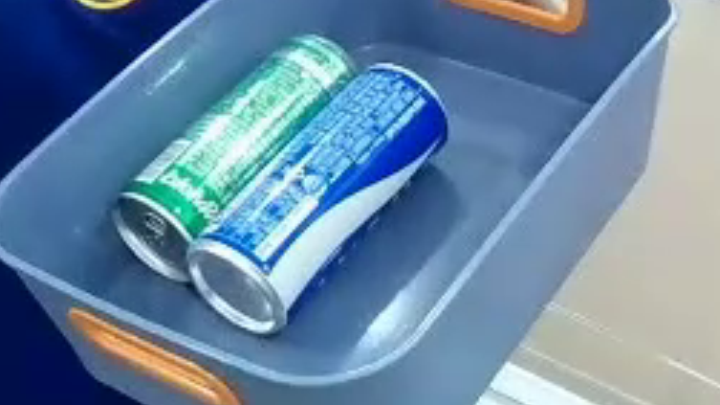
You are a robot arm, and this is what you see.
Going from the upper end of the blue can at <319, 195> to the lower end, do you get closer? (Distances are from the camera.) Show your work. Ends: lower <215, 309>; upper <426, 84>
Axis, upper to lower (right, down, forward): (-0.56, 0.63, -0.53)
Result: Yes.
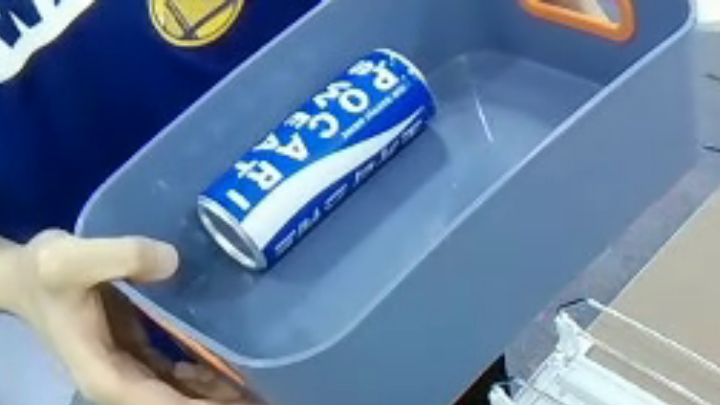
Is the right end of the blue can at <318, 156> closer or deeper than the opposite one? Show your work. Ends: right <421, 71>; left <219, 245>
Axis, left to right (right, down, forward): (0.69, -0.64, 0.34)
Result: Deeper.
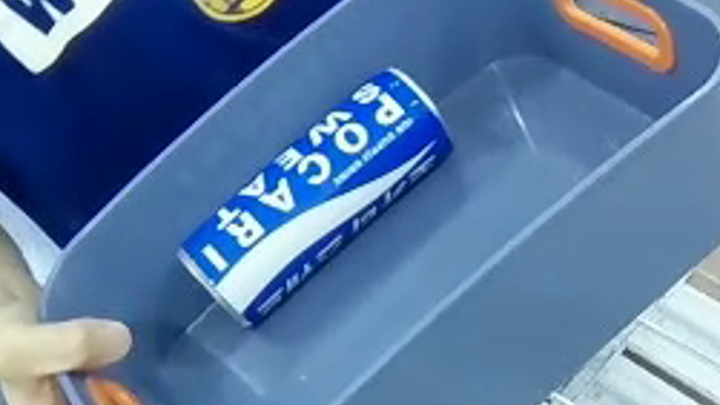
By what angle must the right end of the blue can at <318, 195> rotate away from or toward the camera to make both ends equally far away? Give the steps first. Ends: right <430, 102>; left <210, 293>
Axis, left to right (right, down, forward): (0.75, -0.65, 0.13)
Result: Turn it 6° toward the camera.
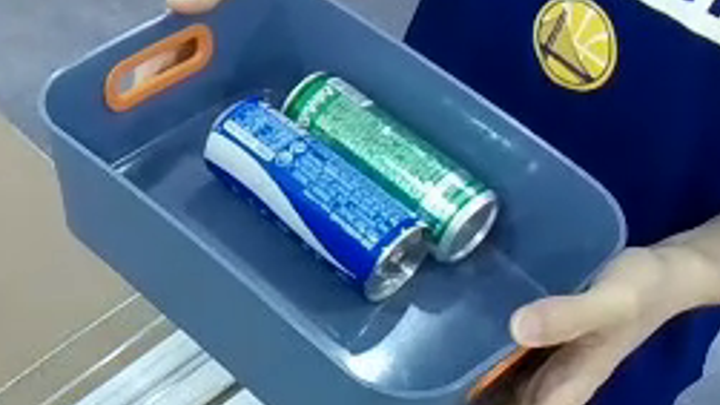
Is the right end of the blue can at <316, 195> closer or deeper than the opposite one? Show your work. Ends: right <414, 274>; left <216, 119>
Axis, left to right (right, down, forward): (0.71, 0.57, -0.41)
Result: Closer.
